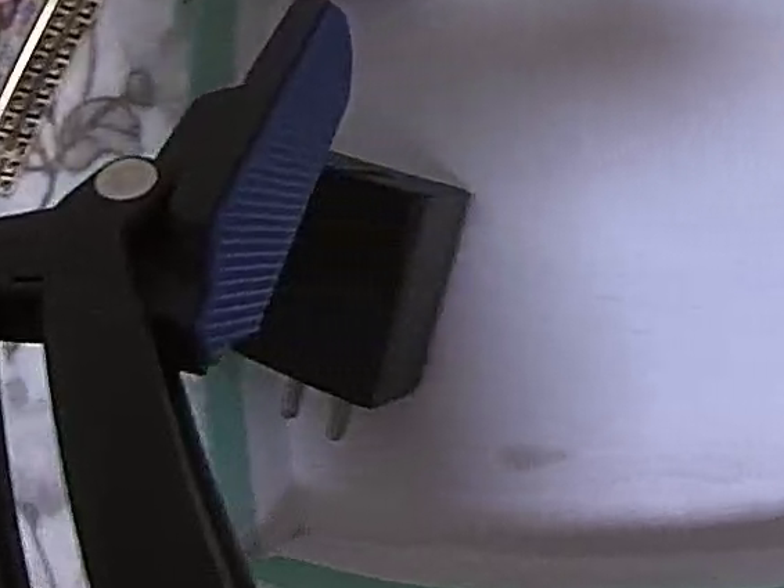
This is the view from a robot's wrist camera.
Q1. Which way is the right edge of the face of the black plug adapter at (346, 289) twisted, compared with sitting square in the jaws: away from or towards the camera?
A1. Towards.

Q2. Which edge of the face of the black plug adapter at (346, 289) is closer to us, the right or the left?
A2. Right.

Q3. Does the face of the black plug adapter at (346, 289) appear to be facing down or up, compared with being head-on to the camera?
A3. Down.

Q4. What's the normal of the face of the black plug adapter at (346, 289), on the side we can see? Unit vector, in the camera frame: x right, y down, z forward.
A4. [-0.38, 0.15, -0.91]

